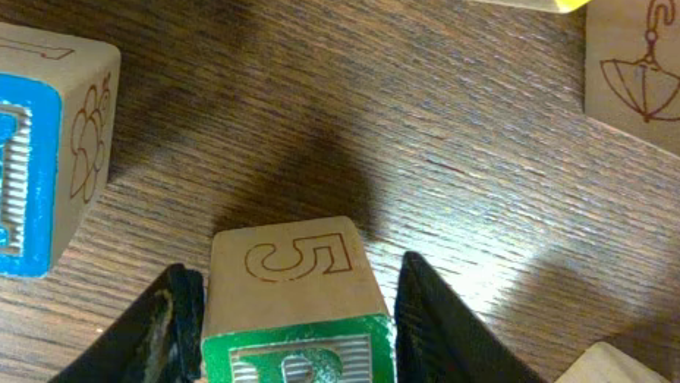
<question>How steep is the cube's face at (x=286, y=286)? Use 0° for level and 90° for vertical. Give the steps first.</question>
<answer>Normal (right, down, forward): x=-0.04, y=-0.86, z=-0.51
Up: x=0.17, y=0.44, z=-0.88
Result: 86 degrees</answer>
